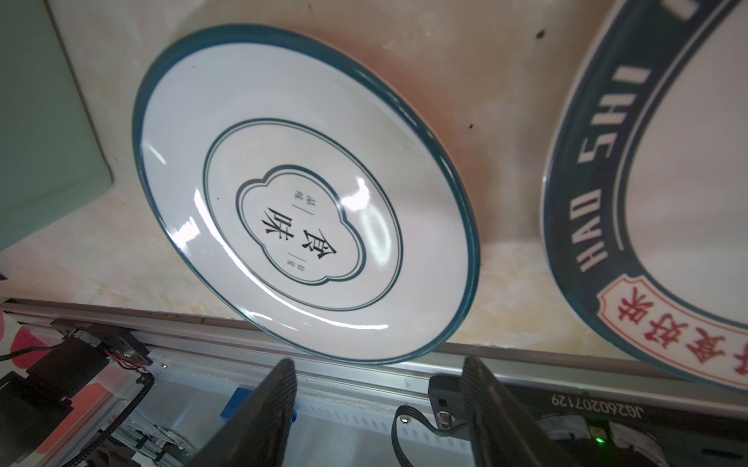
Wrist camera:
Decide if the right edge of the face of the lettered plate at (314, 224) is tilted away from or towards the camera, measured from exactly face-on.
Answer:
towards
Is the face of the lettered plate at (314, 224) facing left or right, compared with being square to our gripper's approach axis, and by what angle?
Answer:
left by 17 degrees
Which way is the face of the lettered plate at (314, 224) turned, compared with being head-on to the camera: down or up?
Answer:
down
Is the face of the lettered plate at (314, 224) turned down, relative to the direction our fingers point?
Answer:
yes
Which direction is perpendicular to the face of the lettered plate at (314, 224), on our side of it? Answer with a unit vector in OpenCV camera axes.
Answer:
x=-0.29, y=0.60, z=-0.74
